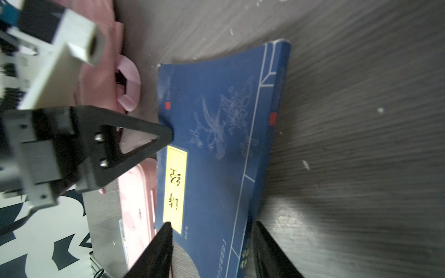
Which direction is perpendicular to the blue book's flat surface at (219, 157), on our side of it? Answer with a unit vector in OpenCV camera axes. (-0.64, 0.04, -0.76)
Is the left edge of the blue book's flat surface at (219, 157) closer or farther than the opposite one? farther
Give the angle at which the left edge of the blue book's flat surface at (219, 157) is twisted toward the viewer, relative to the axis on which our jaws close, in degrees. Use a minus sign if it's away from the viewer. -44
